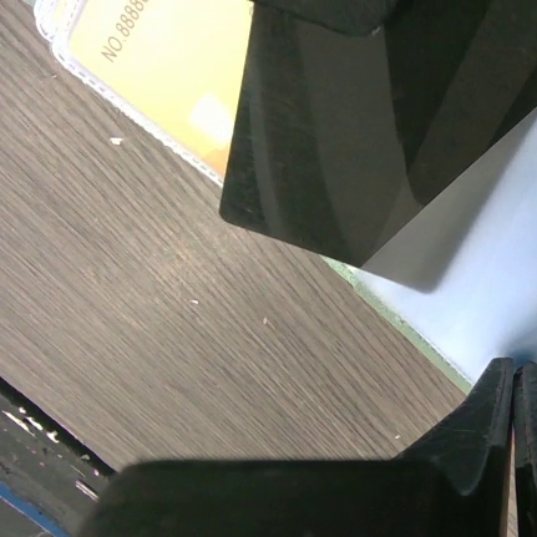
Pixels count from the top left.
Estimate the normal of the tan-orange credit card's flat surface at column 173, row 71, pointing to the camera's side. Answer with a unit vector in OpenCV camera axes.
[-0.48, 0.52, -0.71]

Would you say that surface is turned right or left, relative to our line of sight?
left

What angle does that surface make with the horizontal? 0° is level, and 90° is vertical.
4°

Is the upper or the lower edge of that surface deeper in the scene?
lower

